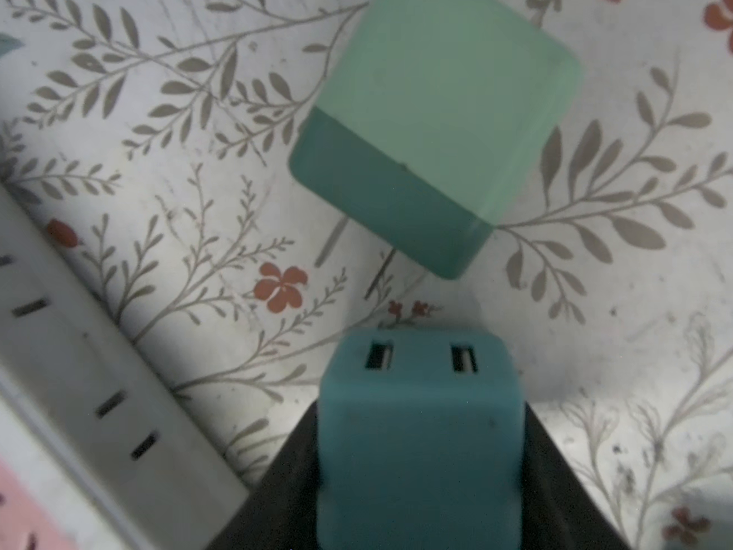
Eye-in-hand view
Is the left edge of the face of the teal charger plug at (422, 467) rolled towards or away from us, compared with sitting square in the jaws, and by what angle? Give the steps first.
Normal (right, down, forward): (-0.12, 0.21, -0.97)
Line between the fingertips: (0.99, 0.01, -0.13)
Result: towards by 1 deg

